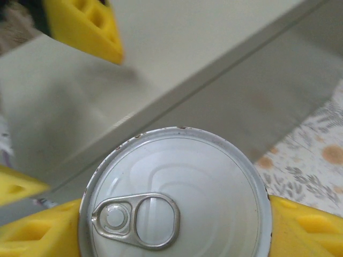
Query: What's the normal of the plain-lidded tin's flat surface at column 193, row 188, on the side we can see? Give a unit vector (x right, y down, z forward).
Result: x=-0.05, y=-0.18, z=-0.98
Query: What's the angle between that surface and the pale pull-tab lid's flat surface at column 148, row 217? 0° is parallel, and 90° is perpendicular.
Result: 6°
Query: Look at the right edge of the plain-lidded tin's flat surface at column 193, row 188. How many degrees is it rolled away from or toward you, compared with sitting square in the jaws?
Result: 2° toward me
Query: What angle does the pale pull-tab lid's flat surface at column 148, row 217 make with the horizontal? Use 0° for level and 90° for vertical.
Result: 25°
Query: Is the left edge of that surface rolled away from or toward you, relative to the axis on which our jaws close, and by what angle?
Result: 3° toward me
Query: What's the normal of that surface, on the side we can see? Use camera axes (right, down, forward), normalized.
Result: x=0.04, y=-0.23, z=-0.97
